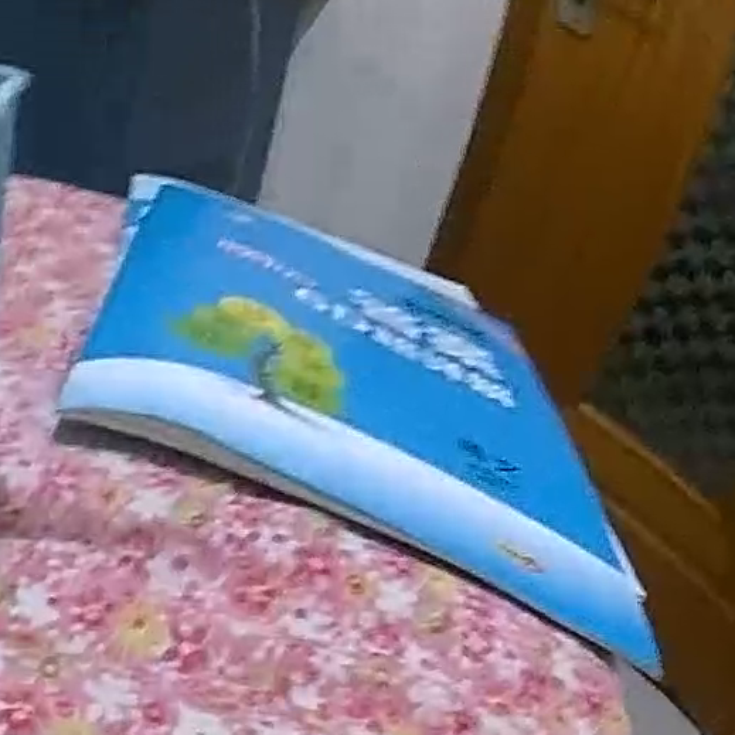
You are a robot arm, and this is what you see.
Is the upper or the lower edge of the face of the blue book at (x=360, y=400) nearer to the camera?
Lower

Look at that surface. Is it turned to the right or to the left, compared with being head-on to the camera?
Right

